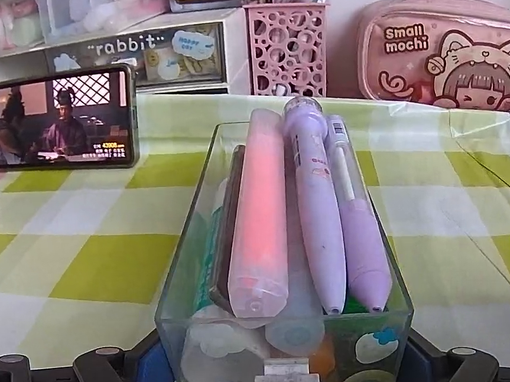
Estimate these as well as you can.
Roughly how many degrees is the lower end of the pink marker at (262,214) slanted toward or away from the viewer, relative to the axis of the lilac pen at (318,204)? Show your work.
Ends: lower (255,319); upper (270,109)
Axis, upper to lower (right, down, forward): (-0.06, 0.53, -0.85)
Other ends: lower (333,314); upper (302,95)
Other axis, upper to lower: (-0.03, 0.58, -0.82)
Result: 3 degrees toward the viewer

